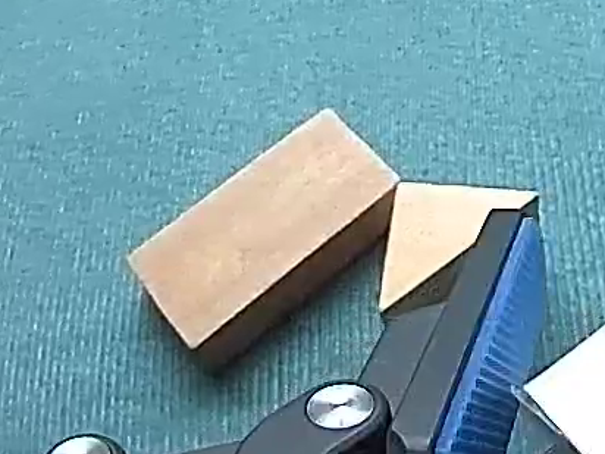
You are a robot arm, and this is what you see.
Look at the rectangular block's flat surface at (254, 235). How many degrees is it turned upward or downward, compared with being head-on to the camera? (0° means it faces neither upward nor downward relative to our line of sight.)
26° up

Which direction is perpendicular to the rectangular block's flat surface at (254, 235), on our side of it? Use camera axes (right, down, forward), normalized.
[-0.19, -0.43, -0.88]

